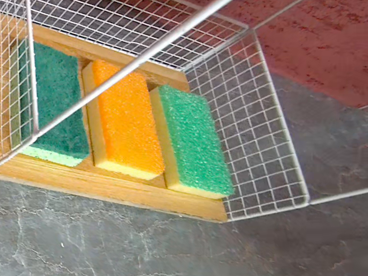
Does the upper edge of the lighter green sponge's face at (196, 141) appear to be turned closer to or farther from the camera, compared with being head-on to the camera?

farther

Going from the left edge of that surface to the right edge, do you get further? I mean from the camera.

yep

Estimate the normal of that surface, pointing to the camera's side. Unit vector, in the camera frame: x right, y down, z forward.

(0.77, -0.41, -0.49)

